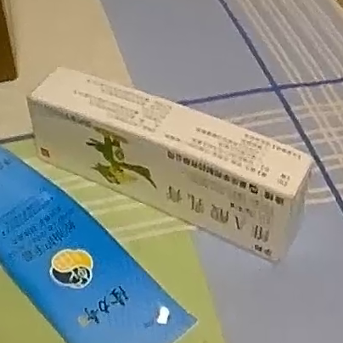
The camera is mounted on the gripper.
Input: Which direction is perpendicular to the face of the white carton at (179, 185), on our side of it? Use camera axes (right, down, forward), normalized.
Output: (-0.46, 0.58, -0.67)
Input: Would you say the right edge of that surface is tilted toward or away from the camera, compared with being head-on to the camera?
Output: toward
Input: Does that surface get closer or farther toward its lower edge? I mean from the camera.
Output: farther
